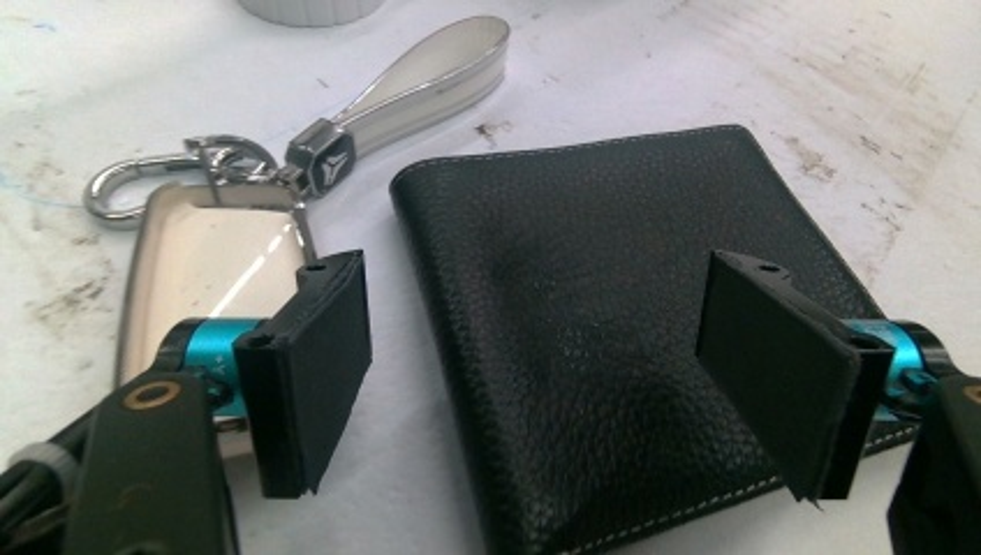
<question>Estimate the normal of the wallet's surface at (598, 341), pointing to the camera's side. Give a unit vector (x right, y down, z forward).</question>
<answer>x=0.12, y=-0.50, z=-0.86</answer>
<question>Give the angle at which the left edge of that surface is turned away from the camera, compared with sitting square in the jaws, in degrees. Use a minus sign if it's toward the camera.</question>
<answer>-7</answer>
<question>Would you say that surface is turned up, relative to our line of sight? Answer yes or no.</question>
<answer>yes</answer>
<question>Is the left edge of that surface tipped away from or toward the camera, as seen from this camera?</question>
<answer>toward</answer>
